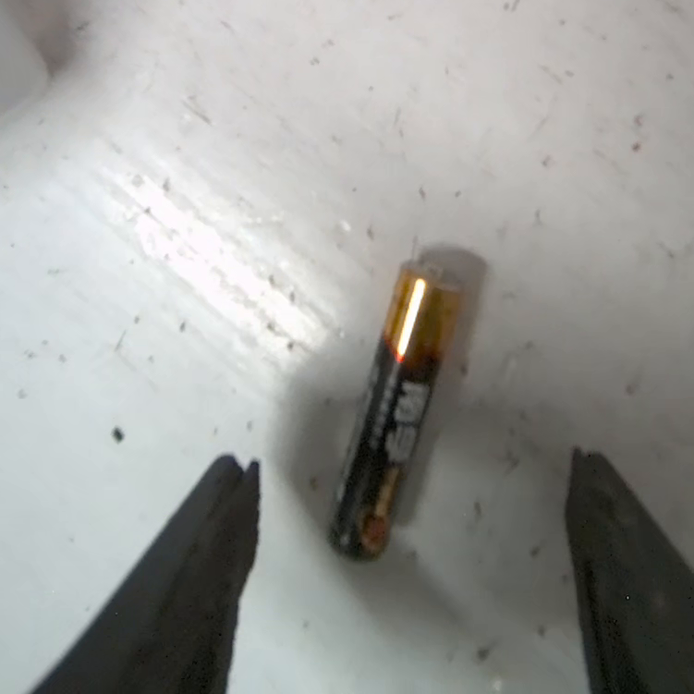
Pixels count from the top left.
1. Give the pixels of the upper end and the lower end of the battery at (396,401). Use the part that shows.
(437,268) and (347,556)
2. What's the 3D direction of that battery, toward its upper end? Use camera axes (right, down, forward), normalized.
[0.28, -0.87, -0.41]
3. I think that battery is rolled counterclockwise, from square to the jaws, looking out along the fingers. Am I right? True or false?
false
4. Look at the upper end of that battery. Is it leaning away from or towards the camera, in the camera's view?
towards
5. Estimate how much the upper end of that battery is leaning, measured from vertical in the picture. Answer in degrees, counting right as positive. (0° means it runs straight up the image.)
17
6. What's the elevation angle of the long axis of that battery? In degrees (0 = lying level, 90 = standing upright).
1°
